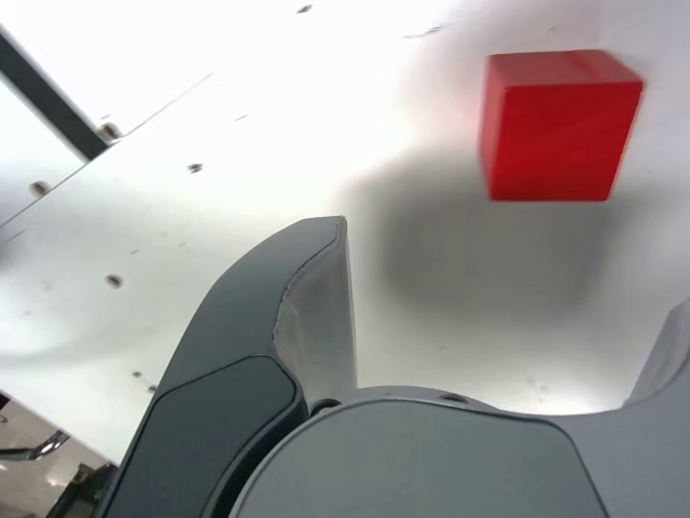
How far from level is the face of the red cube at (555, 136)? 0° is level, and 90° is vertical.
1 degree
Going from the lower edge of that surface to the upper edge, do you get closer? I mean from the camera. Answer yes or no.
yes
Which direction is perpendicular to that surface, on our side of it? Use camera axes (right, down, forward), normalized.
(-0.13, 0.60, -0.79)
